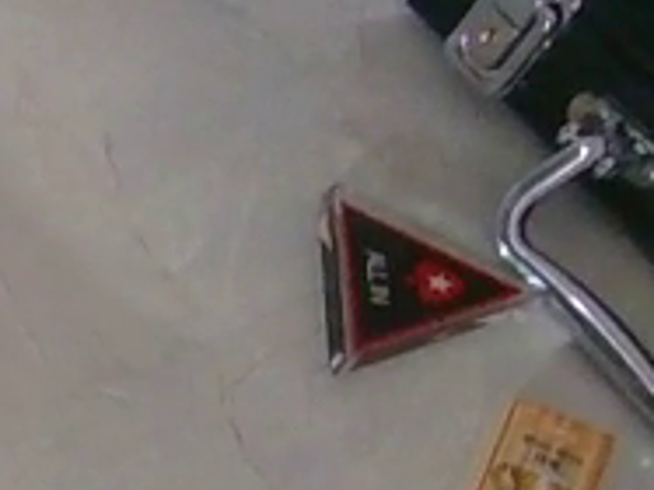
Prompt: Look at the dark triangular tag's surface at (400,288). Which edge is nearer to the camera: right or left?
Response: Left

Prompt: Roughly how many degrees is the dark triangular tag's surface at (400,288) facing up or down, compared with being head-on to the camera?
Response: 39 degrees up

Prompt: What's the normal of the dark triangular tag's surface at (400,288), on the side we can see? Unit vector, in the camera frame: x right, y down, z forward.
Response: (0.36, -0.61, -0.71)

